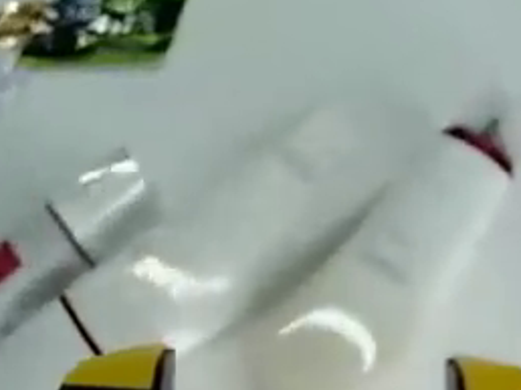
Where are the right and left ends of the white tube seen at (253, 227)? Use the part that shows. (410, 103) and (95, 346)
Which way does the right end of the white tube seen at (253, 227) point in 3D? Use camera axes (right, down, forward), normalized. (0.67, -0.49, 0.56)
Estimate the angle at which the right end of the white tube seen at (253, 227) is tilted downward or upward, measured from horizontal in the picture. 38 degrees up.
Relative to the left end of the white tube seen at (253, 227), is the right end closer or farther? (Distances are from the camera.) Farther.
